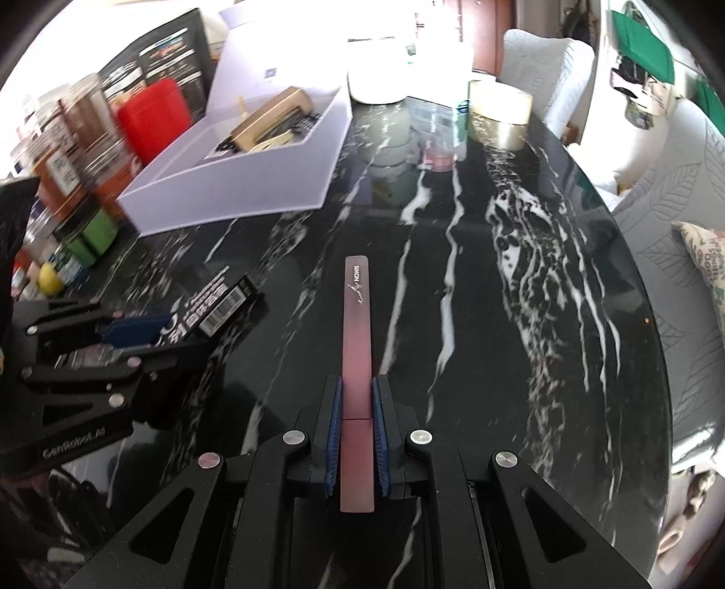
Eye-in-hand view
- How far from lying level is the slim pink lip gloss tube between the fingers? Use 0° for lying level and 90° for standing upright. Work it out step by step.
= Ends: lower (x=356, y=512); upper (x=356, y=256)
Axis, upper to lower (right, down, forward): [0.02, 0.79, -0.61]
Up: [-0.10, -0.58, -0.81]
Result: 2 degrees
